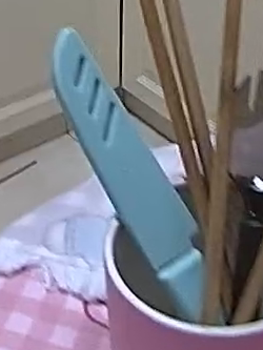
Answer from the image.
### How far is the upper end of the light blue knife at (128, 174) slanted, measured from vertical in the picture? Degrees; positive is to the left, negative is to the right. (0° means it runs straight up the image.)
30

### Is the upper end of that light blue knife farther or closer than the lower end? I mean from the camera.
Closer.

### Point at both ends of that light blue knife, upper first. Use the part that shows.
(53, 33) and (210, 309)

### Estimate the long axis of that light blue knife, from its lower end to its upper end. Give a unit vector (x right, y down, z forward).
x=-0.45, y=-0.82, z=-0.35

